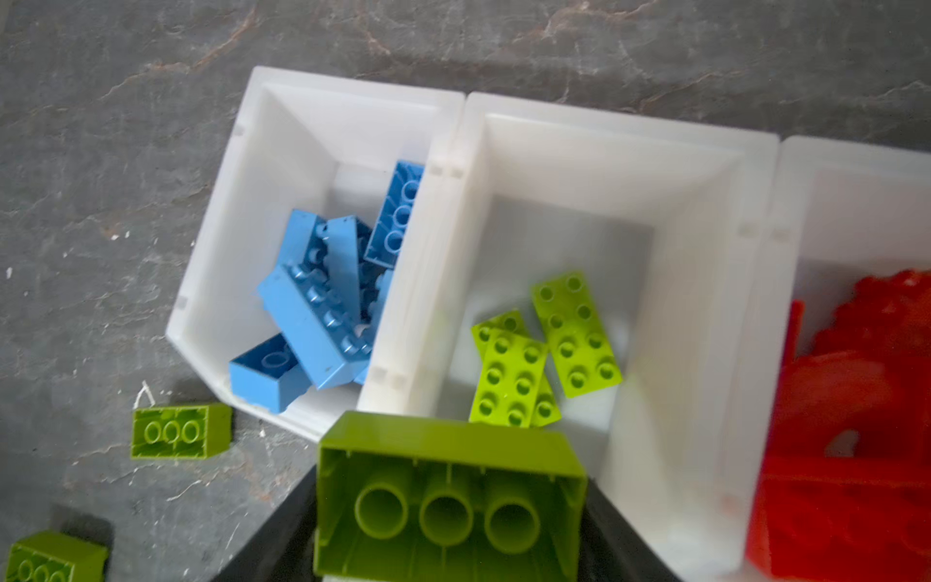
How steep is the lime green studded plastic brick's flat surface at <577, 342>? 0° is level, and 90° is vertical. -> 3°
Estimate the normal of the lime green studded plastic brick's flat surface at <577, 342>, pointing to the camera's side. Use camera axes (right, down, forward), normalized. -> [-0.11, -0.12, -0.99]
